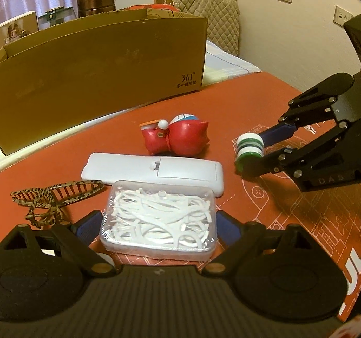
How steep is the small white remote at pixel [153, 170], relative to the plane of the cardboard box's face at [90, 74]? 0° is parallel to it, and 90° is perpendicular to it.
35°
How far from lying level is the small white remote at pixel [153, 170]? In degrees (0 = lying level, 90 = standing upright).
4°
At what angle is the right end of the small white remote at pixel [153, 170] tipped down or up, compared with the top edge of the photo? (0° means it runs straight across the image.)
4° down
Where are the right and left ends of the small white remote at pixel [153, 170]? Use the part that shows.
[224, 174] and [82, 165]
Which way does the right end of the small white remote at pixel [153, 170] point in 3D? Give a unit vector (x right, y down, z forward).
x=1.00, y=0.06, z=-0.05
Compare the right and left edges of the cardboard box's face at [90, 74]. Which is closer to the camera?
the left edge
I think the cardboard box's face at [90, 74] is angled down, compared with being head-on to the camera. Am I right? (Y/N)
Y
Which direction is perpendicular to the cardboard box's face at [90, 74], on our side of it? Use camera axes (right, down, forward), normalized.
x=0.51, y=0.72, z=-0.47
